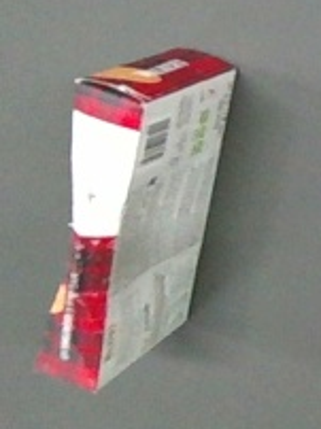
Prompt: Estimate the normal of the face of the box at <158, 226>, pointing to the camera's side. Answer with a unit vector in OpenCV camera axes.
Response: [0.81, 0.37, -0.45]

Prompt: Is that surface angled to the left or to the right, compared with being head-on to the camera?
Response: right

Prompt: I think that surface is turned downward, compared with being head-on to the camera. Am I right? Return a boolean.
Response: true

